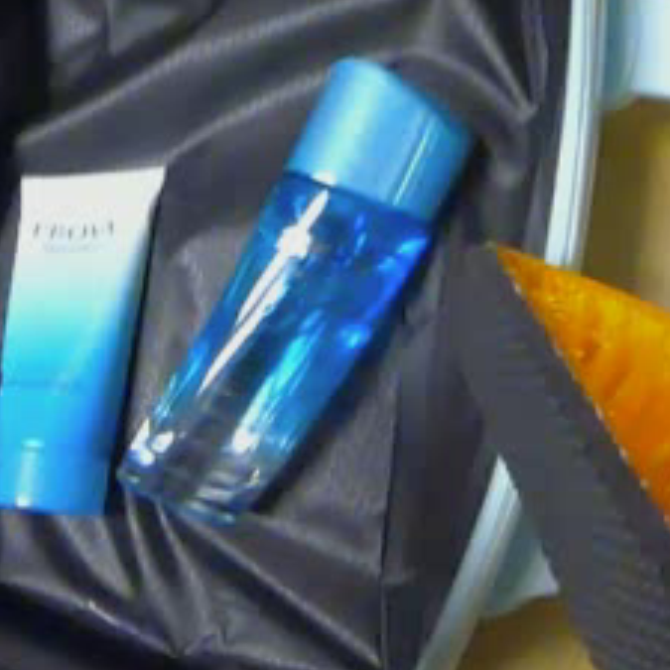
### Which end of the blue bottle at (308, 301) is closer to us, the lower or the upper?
the upper end

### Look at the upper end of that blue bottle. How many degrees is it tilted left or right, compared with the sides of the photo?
right by 31°

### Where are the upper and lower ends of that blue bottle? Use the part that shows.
(427, 83) and (175, 510)

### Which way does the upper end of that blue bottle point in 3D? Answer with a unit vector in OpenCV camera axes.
x=0.43, y=-0.87, z=-0.25

